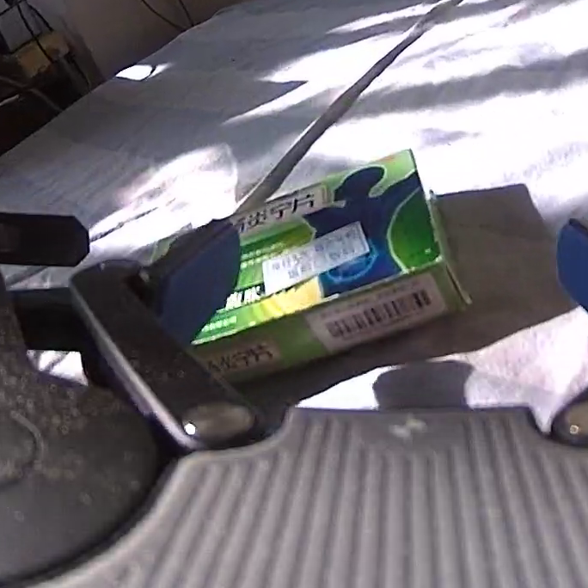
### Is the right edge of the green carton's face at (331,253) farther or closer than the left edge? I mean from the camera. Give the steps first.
Normal (right, down, forward): (-0.43, -0.65, -0.63)
Result: closer

